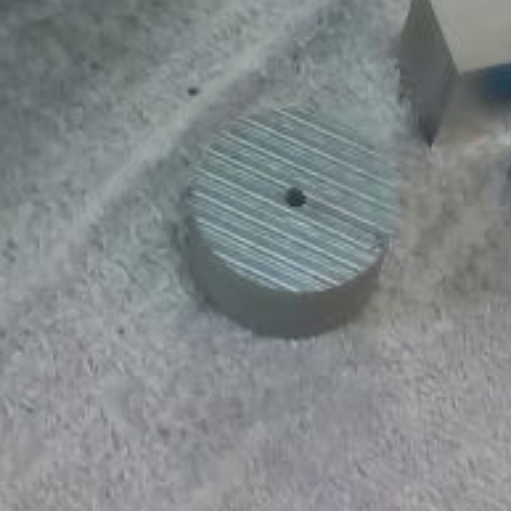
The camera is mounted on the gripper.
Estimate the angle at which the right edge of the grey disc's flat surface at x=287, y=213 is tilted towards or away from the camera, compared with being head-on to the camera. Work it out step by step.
Normal (right, down, forward): x=0.07, y=-0.42, z=-0.90
Result: Away by 6 degrees.
